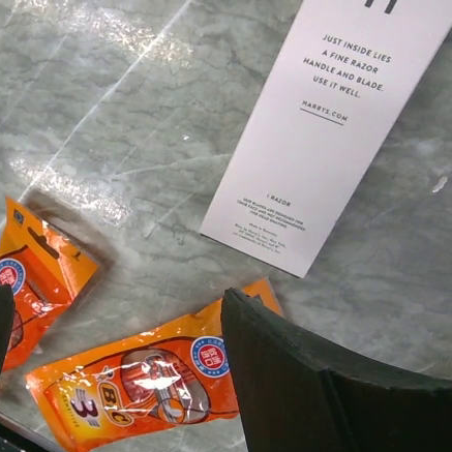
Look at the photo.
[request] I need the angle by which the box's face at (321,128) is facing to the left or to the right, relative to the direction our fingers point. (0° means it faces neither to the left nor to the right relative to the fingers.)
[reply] 19 degrees left
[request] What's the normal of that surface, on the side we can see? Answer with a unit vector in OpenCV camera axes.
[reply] [-0.05, 0.20, -0.98]
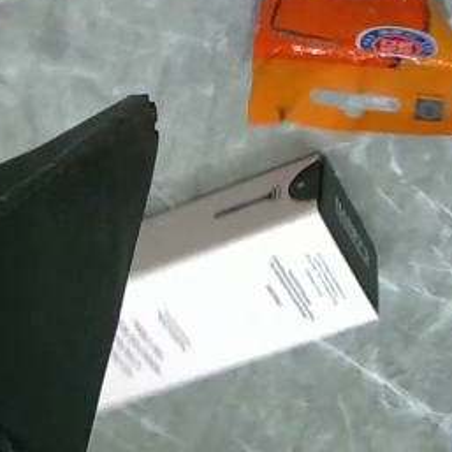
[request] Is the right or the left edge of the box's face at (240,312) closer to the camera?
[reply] Right
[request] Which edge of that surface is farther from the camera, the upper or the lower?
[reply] Lower
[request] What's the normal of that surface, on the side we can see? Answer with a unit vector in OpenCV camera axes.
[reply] [-0.13, 0.62, -0.77]
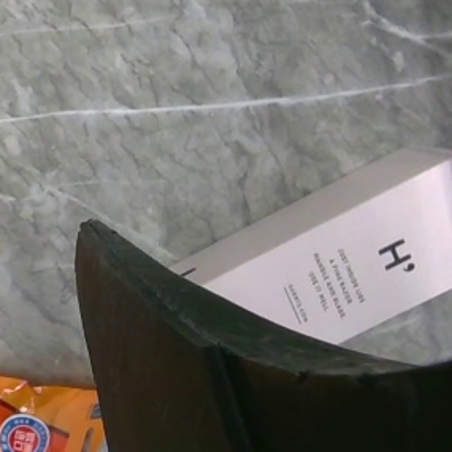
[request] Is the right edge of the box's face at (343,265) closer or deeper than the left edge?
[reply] Deeper
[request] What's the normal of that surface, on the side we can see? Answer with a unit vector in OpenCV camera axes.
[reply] [0.41, 0.24, -0.88]
